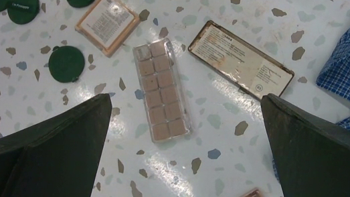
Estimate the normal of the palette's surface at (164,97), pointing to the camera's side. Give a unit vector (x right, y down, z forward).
x=-0.20, y=-0.10, z=-0.97

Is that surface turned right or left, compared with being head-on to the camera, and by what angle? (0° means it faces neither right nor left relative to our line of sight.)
Left by 14 deg

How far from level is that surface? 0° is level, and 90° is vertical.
1 deg

